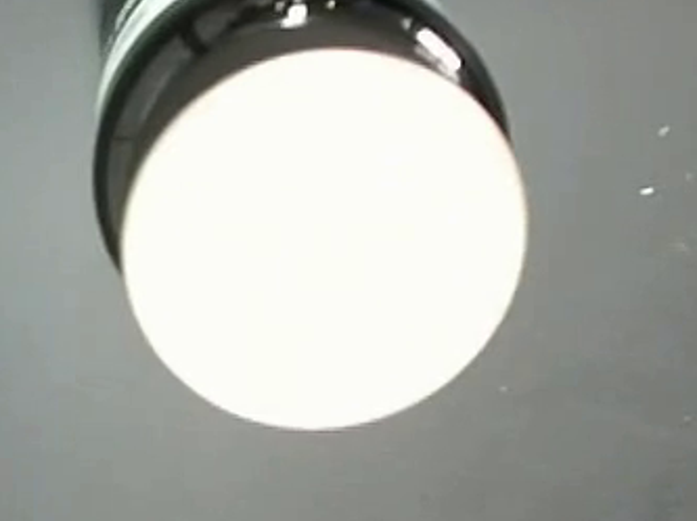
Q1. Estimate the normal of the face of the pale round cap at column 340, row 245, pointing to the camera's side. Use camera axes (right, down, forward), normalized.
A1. x=0.05, y=0.32, z=-0.95

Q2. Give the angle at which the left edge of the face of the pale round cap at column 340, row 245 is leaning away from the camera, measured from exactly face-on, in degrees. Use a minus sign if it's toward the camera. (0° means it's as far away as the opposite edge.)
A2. -3

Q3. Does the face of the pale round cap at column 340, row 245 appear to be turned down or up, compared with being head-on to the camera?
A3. Down.

